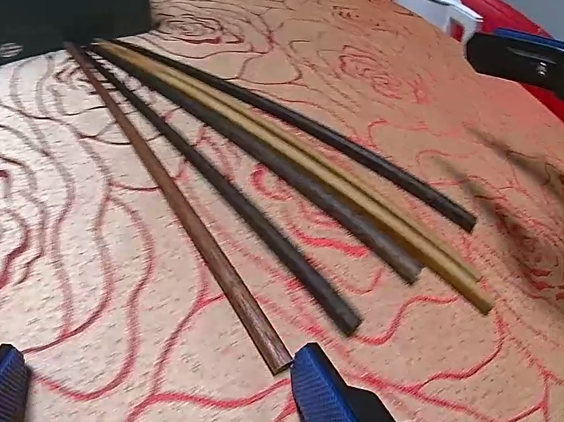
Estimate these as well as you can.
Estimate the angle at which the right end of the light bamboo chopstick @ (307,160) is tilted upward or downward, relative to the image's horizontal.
34 deg downward
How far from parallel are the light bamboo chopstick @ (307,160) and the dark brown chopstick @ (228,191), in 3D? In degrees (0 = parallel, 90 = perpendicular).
9 deg
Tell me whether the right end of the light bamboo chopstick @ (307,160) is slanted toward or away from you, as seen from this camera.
toward me
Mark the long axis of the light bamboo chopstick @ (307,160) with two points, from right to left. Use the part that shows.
(491,308) and (101,40)
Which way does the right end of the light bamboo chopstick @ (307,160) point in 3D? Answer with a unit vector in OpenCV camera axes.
[0.75, 0.57, -0.34]
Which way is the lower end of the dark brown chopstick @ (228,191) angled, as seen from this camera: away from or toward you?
toward me
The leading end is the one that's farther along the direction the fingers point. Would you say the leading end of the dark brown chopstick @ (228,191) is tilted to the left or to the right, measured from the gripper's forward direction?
to the left
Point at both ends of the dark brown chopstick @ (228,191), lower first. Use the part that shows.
(356,330) and (90,60)
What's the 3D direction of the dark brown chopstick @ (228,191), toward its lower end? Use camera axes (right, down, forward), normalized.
[0.65, 0.63, -0.43]
